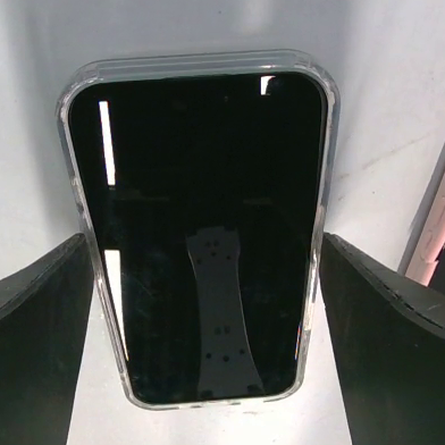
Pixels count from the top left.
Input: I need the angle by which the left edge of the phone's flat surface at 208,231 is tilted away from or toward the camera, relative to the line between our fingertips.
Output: 3° toward the camera.
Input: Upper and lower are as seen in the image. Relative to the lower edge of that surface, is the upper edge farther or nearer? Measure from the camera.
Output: Nearer.
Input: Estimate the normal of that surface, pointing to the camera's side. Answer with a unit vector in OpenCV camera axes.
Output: [0.07, 0.56, -0.83]
